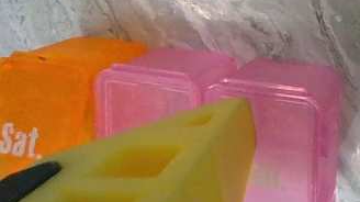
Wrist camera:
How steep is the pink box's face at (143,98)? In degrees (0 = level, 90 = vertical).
4°

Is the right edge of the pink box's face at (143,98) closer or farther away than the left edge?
closer

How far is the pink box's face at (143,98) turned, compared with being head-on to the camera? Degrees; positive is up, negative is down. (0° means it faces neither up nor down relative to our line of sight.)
-22

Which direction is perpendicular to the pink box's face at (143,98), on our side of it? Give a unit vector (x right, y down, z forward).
[-0.50, 0.32, -0.80]

